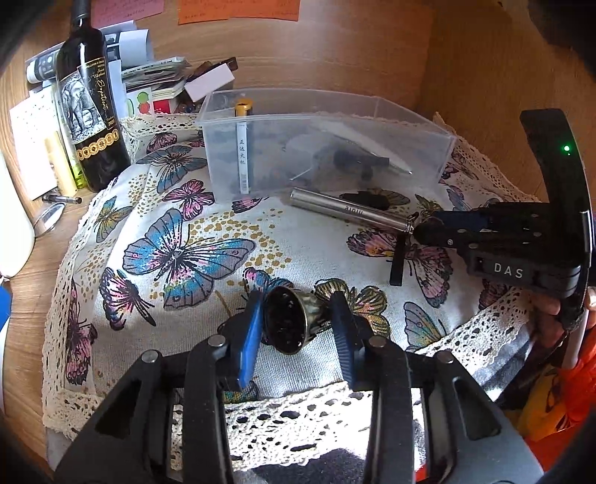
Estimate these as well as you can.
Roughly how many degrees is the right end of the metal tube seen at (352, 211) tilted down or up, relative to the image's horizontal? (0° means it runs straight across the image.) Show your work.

Ends: right (413, 229); left (290, 195)
Result: Down by 16°.

